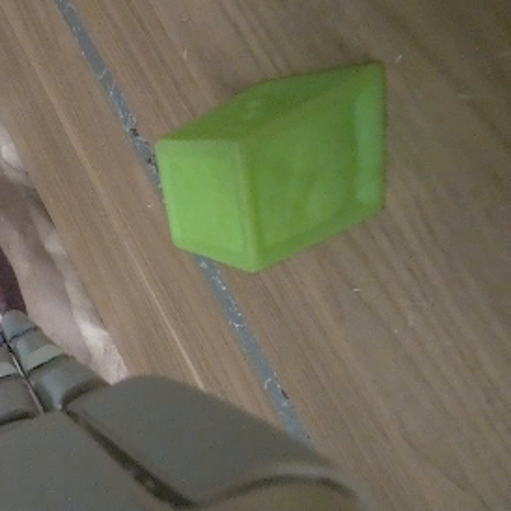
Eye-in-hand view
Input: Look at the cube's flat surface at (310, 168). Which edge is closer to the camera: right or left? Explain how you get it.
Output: Normal (right, down, forward): x=0.66, y=0.22, z=-0.72
Result: The left edge.
